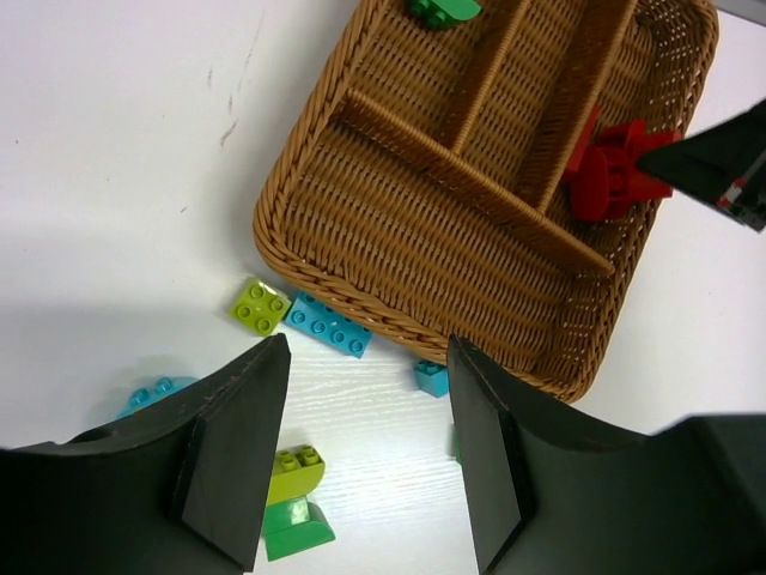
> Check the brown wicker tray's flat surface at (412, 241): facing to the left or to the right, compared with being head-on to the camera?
Right
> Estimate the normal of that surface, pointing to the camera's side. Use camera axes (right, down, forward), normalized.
x=0.37, y=0.03, z=-0.93
